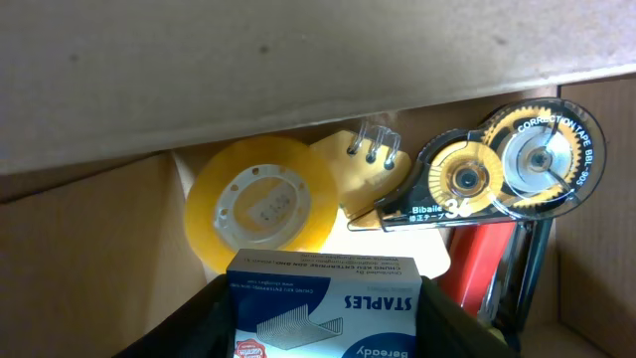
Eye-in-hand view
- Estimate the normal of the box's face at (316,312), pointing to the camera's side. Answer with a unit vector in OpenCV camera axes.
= [-0.10, 0.20, -0.98]
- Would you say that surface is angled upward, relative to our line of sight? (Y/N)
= N
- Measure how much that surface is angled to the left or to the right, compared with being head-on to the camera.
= 7° left
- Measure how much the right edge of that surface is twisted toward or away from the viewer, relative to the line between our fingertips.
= 5° toward
